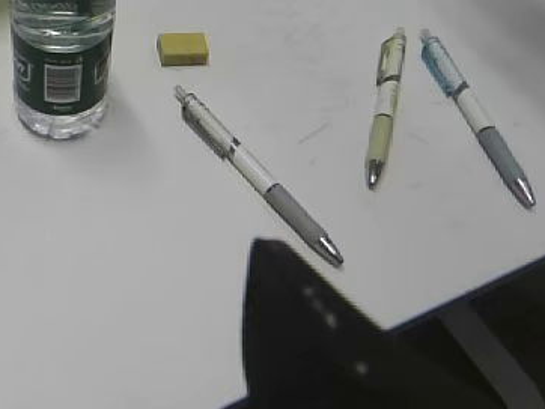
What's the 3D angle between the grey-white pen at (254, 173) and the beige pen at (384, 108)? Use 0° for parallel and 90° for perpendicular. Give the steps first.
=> Ends: upper (172, 90); lower (343, 263)
Axis, lower to upper (right, down, forward): (-0.65, -0.69, 0.31)
Other ends: upper (396, 27); lower (372, 189)
Other axis, lower to upper: (0.21, -0.75, 0.63)
Result: 55 degrees
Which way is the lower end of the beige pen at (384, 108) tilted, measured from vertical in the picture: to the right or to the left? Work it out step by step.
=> Ends: lower (372, 189); upper (396, 27)
Result: to the left
